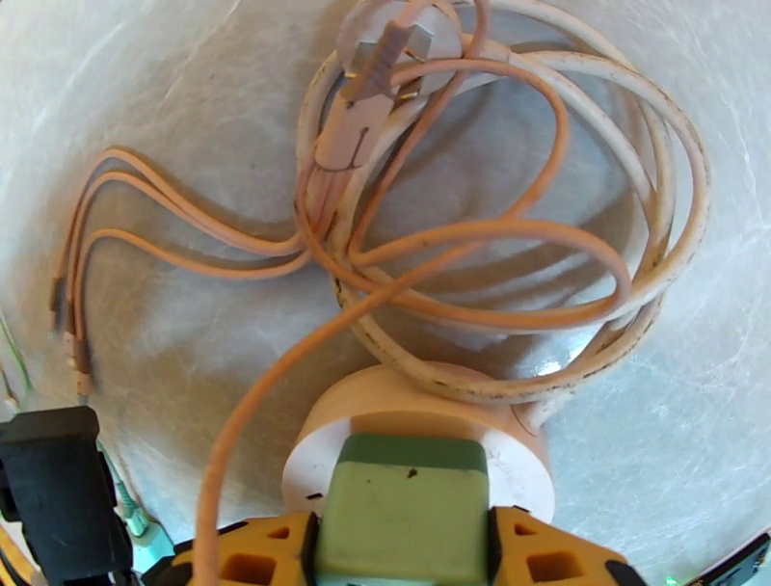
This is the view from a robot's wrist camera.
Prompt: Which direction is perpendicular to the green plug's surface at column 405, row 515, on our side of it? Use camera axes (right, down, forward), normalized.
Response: [0.00, -0.96, -0.27]

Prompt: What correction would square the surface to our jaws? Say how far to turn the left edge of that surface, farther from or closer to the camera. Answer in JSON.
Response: {"turn": "farther", "degrees": 1}

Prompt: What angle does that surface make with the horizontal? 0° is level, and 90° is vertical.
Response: 89 degrees.

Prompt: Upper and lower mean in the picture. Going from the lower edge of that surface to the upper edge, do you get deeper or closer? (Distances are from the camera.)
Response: Deeper.

